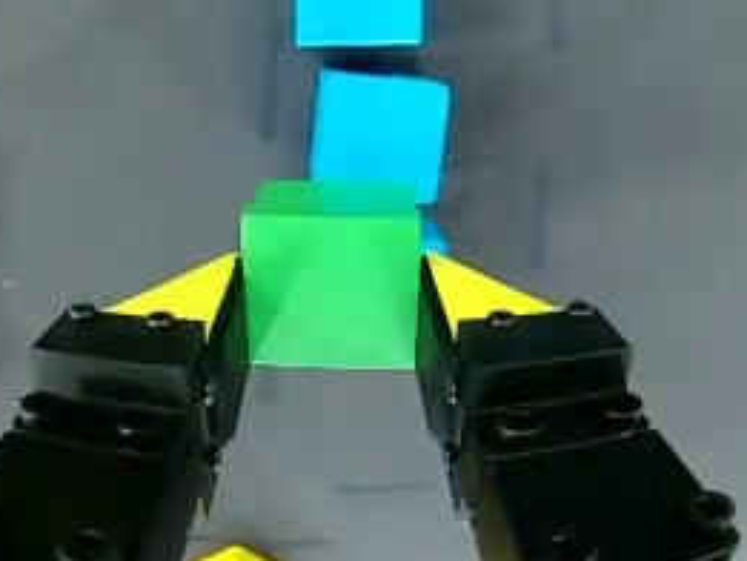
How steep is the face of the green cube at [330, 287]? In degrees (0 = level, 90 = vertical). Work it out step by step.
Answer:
Normal (right, down, forward): [0.04, 0.39, -0.92]
Up: [0.10, 0.39, -0.92]
Result: 4 deg
